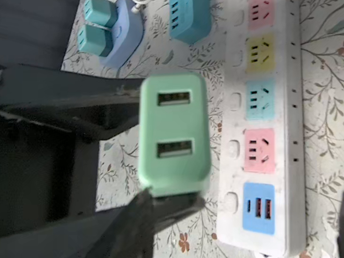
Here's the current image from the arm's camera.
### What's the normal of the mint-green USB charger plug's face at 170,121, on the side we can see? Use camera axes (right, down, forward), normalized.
(-0.05, -0.27, -0.96)

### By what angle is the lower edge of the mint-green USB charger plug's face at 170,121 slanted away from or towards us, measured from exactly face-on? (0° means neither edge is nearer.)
17 degrees towards

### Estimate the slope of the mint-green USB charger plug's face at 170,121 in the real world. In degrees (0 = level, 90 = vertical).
51 degrees

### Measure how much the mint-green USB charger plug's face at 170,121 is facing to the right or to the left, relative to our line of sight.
3 degrees left

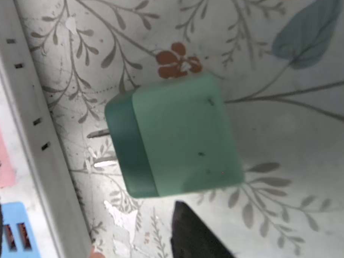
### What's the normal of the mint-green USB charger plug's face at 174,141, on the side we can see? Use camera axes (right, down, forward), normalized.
(-0.10, 0.31, -0.95)

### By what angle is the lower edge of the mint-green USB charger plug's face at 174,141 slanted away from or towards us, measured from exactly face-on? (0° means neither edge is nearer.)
21 degrees away

